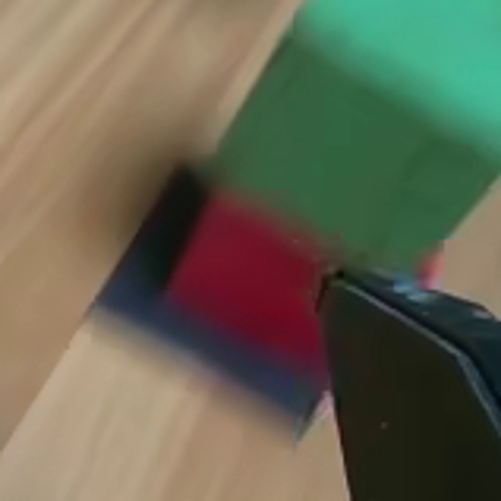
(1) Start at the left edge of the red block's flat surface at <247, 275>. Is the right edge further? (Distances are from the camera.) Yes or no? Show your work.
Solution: Normal (right, down, forward): x=-0.33, y=0.67, z=-0.67
Result: No
